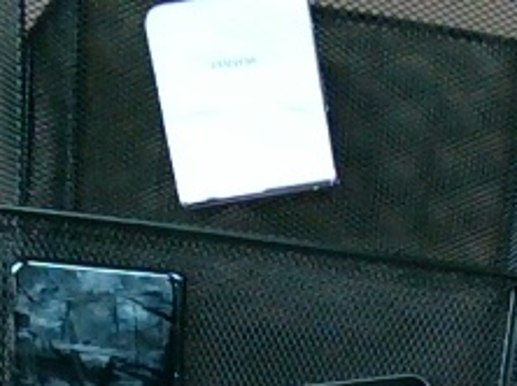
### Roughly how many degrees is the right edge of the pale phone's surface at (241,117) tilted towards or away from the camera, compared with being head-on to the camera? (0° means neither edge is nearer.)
3° towards the camera

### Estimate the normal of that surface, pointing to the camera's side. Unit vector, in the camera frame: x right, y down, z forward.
x=-0.04, y=0.17, z=-0.98

